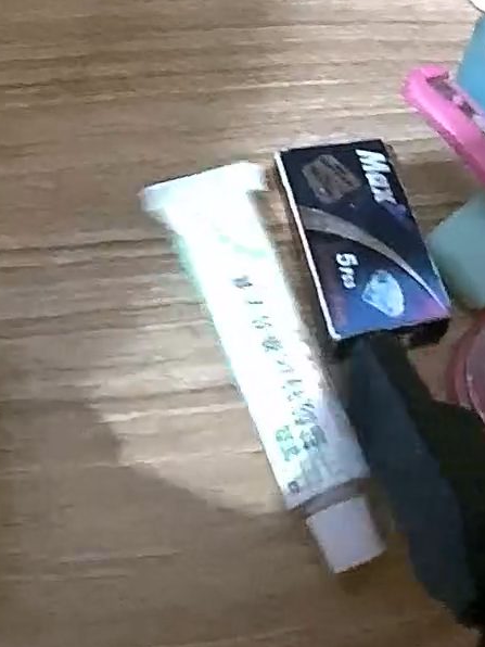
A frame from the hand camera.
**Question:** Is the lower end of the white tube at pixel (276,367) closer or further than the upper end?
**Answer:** Closer

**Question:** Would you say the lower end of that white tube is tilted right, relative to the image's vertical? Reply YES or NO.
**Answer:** YES

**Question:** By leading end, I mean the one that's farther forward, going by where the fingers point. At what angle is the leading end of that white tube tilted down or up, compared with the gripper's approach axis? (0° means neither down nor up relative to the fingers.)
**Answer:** 41° up

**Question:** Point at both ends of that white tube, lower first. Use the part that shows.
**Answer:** (356,565) and (193,167)

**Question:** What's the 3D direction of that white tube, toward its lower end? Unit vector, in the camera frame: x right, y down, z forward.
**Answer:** (0.36, 0.89, -0.29)

